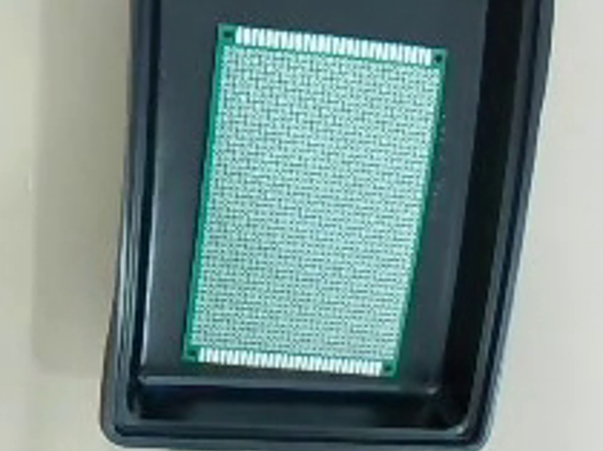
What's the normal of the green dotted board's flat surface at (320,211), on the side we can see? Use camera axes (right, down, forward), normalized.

(0.19, 0.26, -0.95)

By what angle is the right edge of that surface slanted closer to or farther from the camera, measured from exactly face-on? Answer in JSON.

{"direction": "farther", "degrees": 12}

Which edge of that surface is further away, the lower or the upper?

the lower edge

